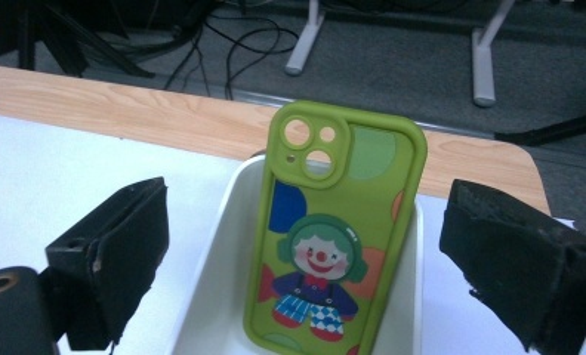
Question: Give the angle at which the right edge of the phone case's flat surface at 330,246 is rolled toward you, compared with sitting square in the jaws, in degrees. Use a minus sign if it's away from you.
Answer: 18

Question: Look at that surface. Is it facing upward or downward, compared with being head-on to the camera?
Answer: Down.

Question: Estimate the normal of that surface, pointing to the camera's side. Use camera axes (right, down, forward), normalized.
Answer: (-0.24, 0.24, -0.94)

